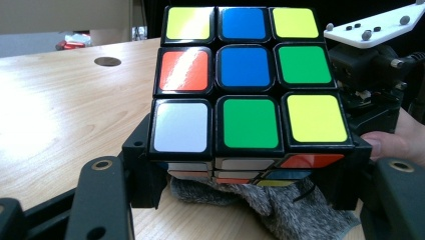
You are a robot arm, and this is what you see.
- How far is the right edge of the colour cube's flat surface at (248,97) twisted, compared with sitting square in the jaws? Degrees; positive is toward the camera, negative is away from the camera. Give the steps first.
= Normal (right, down, forward): [-0.02, -0.35, -0.94]
Line between the fingertips: [1.00, 0.00, 0.00]
Result: 1
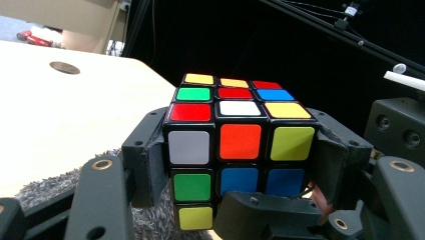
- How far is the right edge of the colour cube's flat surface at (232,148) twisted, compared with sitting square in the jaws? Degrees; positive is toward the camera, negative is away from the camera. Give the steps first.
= Normal (right, down, forward): [-0.01, 0.34, -0.94]
Line between the fingertips: [1.00, 0.00, 0.00]
Result: 1
